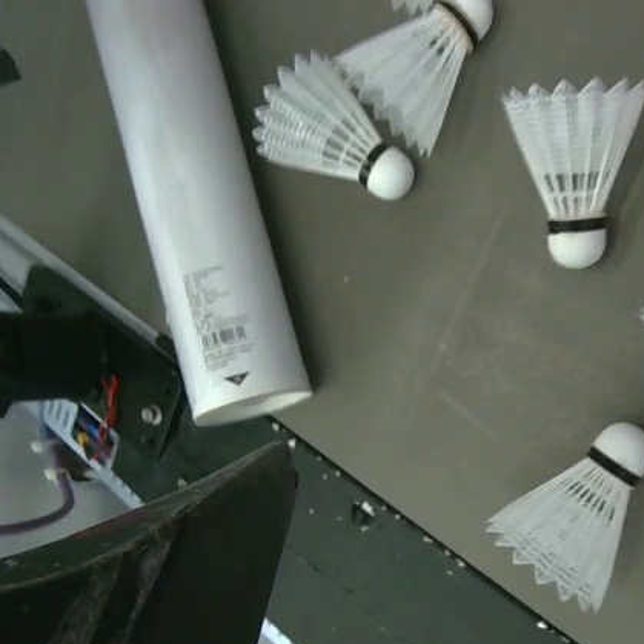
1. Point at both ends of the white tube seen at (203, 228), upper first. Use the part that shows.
(140, 0) and (254, 416)
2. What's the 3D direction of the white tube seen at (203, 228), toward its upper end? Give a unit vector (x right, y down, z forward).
[-0.26, -0.92, 0.29]
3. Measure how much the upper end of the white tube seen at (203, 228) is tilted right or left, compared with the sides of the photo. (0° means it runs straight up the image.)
left by 15 deg
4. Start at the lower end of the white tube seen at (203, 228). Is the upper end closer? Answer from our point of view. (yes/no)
no
